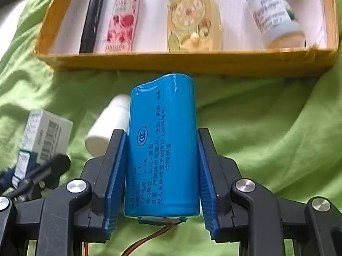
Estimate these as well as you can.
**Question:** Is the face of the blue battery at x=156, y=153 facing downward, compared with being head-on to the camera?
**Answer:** no

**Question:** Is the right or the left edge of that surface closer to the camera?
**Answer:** right

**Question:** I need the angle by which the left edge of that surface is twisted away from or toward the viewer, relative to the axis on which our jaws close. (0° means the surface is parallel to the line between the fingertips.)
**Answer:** away by 33 deg

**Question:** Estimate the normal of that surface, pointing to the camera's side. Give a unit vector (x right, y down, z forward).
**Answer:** x=-0.49, y=-0.28, z=-0.82

